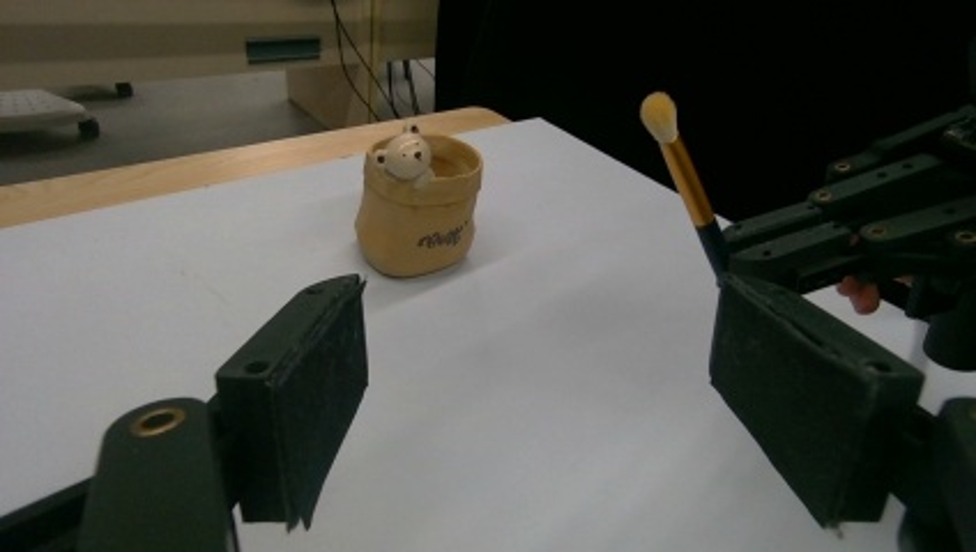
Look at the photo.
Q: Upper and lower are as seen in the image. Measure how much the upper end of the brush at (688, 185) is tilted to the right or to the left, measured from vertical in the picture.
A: left by 23 degrees
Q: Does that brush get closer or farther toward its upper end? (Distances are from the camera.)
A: closer
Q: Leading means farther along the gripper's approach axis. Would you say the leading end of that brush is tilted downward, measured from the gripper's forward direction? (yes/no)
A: yes
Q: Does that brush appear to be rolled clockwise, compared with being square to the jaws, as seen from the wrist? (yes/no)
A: no
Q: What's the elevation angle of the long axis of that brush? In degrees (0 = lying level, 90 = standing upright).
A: 48 degrees
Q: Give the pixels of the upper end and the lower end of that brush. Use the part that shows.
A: (650, 95) and (727, 274)
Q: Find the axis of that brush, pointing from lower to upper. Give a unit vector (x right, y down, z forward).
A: x=-0.54, y=-0.65, z=-0.54
